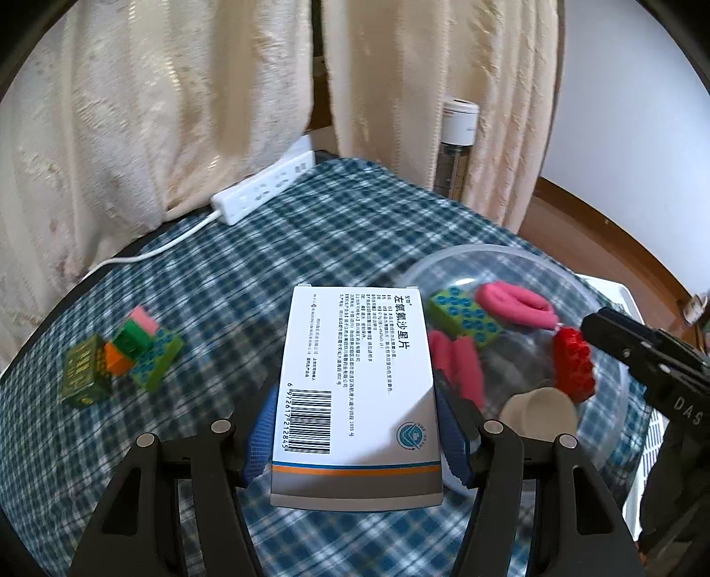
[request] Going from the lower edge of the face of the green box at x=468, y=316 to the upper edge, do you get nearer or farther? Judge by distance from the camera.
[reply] Farther
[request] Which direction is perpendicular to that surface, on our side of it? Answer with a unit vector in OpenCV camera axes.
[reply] x=-0.02, y=-0.68, z=-0.73
